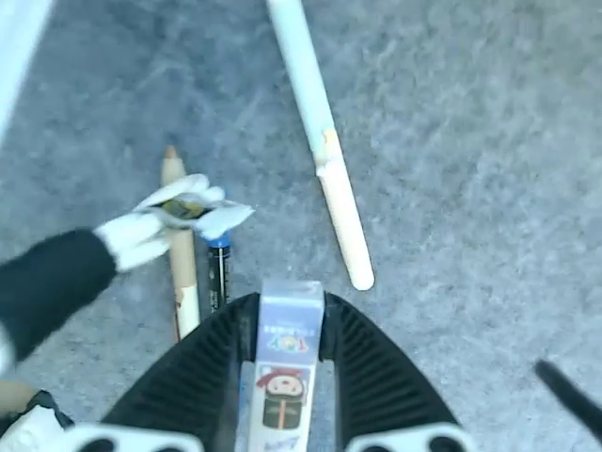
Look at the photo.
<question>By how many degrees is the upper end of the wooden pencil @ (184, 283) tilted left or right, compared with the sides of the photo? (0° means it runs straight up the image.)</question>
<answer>Left by 5 degrees</answer>
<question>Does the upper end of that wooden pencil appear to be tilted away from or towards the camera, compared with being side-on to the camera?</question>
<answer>Towards the camera</answer>
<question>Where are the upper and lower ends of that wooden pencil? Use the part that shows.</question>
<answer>(180, 230) and (189, 338)</answer>
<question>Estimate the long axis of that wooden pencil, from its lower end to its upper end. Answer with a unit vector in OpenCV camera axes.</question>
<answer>[0.03, -0.91, -0.41]</answer>
